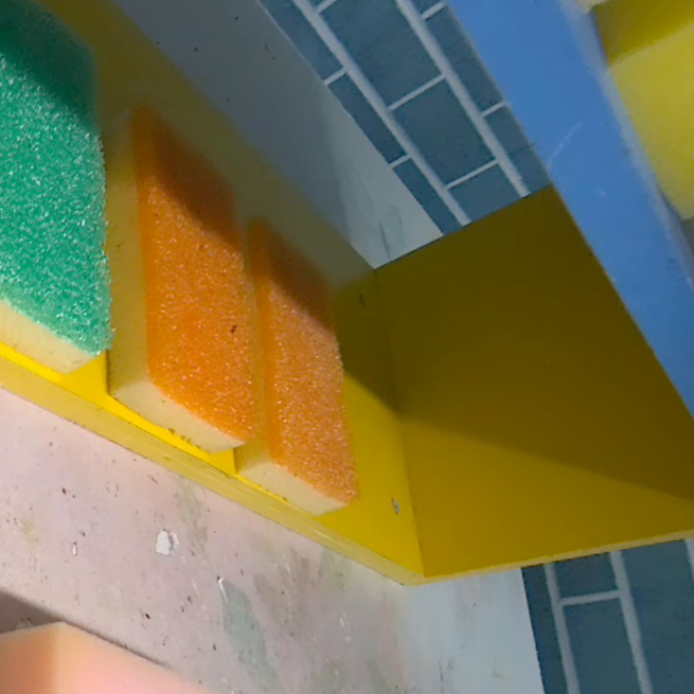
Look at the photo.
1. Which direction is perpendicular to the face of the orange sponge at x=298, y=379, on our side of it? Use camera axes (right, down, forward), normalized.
x=0.90, y=-0.33, z=-0.29
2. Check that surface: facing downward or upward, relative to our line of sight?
Upward
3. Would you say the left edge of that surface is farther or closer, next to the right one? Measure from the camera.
Closer
